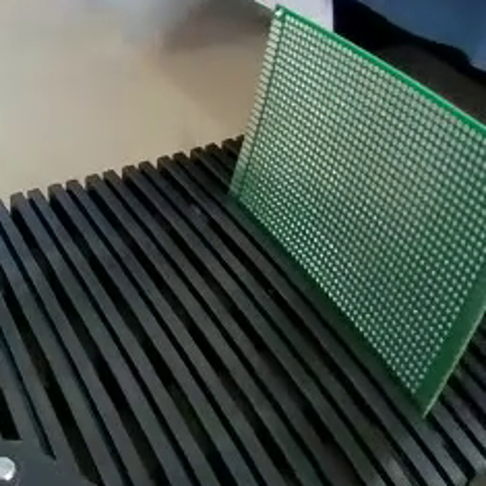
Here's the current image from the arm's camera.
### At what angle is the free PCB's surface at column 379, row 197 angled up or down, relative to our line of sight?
4° down

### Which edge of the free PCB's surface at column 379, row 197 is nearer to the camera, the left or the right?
Right

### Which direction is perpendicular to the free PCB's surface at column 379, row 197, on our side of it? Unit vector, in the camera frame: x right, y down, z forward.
[-0.79, 0.07, -0.61]

